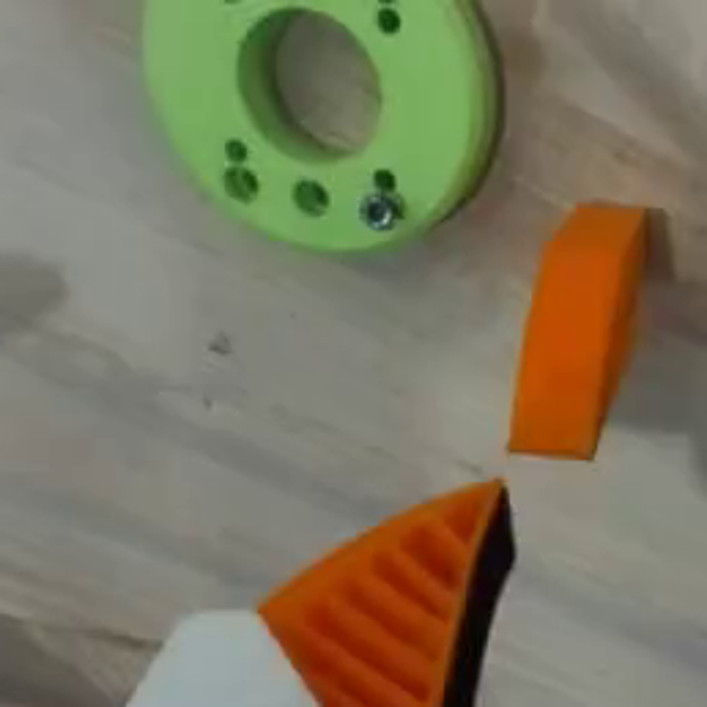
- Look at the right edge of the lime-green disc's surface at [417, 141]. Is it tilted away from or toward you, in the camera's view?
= toward
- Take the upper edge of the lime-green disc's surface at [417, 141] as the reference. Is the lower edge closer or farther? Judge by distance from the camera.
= farther
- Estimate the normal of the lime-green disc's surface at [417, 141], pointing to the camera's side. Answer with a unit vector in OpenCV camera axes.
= (-0.37, 0.32, -0.87)
